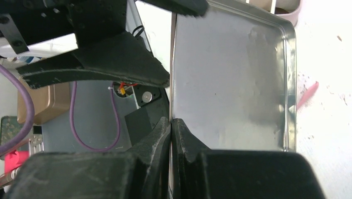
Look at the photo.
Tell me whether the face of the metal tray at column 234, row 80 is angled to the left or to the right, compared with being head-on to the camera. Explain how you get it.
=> Normal (right, down, forward): (0.48, -0.02, -0.88)
Result: right
